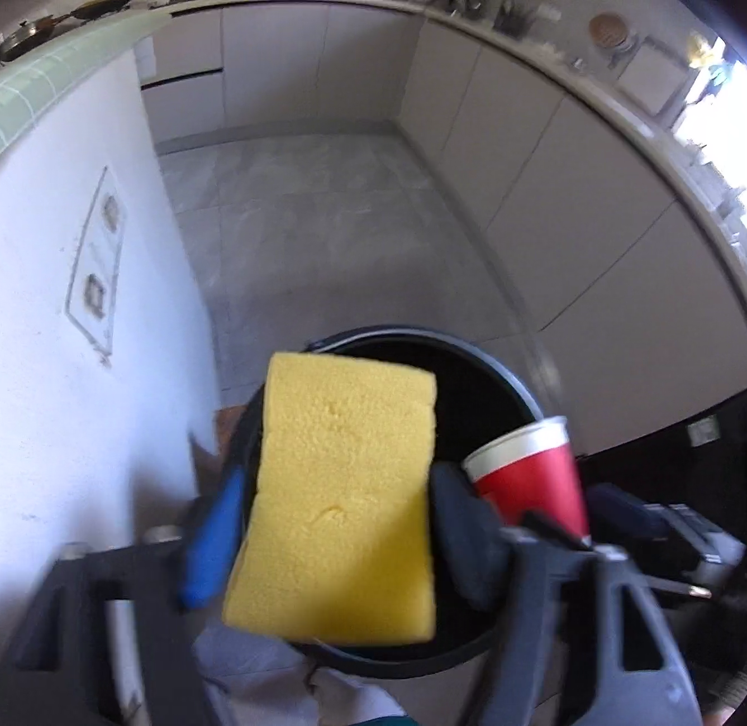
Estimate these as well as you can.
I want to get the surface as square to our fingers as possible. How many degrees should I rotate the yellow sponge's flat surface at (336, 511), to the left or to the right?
turn it 3 degrees to the left
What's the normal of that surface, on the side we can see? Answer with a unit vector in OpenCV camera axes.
(0.15, -0.47, -0.87)
